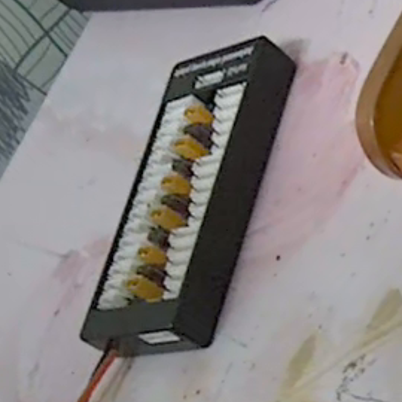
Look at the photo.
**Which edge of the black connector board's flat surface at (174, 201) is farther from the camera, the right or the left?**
left

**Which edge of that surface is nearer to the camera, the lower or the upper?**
lower

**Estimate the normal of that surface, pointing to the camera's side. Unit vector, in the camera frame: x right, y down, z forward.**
(-0.74, -0.50, -0.45)

